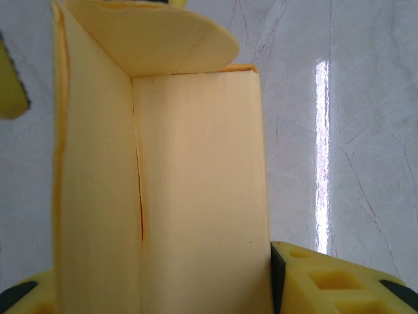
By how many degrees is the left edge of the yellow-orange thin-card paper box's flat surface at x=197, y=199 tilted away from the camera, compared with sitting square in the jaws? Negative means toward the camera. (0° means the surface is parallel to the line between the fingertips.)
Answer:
-3
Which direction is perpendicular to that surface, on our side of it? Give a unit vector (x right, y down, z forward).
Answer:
[0.07, -0.03, -1.00]
